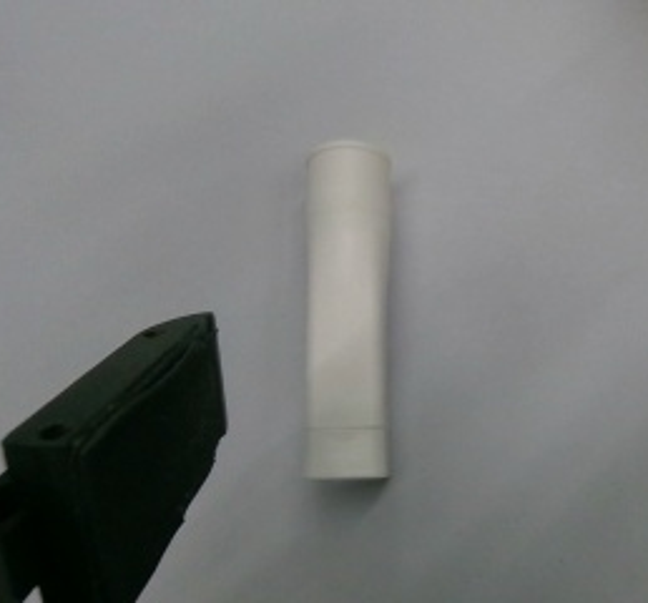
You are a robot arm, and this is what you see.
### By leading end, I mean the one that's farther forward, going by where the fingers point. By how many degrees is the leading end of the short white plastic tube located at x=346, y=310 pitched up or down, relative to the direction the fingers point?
55° up

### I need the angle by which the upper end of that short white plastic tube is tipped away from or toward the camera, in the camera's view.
17° away

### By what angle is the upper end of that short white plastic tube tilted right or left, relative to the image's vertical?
1° right

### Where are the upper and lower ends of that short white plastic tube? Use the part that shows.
x=349, y=142 and x=343, y=479

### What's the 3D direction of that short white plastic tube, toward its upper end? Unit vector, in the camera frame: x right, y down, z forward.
[0.03, -0.96, 0.28]

